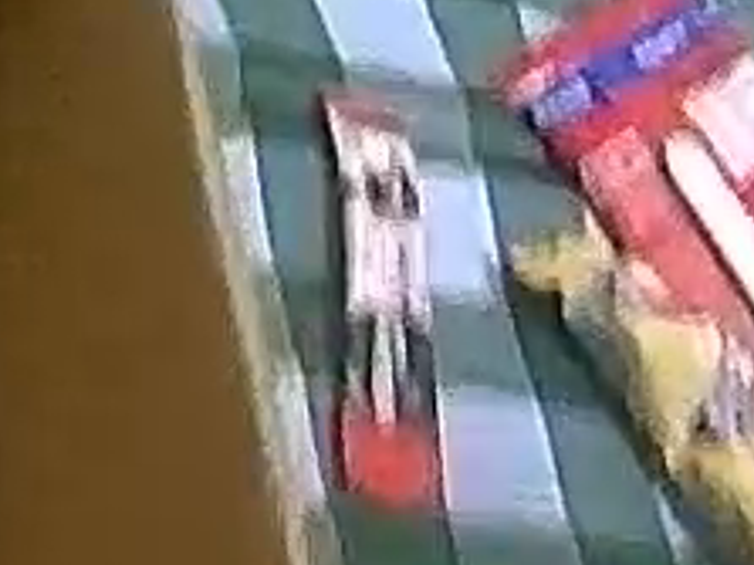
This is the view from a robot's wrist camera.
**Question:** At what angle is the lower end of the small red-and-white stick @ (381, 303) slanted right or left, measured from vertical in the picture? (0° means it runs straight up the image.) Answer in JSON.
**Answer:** {"direction": "right", "degrees": 2}

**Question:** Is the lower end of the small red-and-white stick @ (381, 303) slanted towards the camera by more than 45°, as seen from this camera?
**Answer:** no

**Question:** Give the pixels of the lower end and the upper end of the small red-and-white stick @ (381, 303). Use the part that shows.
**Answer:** (384, 513) and (371, 94)

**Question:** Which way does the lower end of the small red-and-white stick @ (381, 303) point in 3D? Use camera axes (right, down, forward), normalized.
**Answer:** (0.02, 0.80, -0.60)

